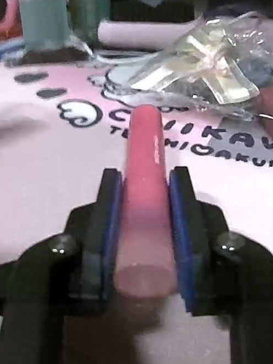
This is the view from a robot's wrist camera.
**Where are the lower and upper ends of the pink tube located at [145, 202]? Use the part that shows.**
[145, 299] and [146, 105]

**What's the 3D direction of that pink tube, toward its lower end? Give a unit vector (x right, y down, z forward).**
x=-0.03, y=0.63, z=-0.78

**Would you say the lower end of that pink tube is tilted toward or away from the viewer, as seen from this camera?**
Toward

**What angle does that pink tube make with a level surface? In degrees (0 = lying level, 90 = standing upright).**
0°

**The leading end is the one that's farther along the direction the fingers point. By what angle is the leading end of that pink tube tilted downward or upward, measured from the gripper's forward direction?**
Up by 9°

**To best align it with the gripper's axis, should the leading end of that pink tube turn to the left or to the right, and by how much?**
0°

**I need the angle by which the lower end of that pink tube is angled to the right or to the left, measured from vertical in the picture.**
0°

